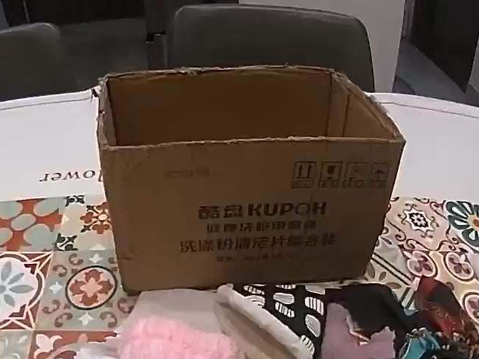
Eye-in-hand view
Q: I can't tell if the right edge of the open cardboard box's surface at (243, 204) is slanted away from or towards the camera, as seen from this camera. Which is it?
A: away
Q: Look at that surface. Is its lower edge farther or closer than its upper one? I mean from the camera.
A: farther
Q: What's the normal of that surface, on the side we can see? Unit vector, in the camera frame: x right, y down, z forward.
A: [0.18, 0.58, -0.80]
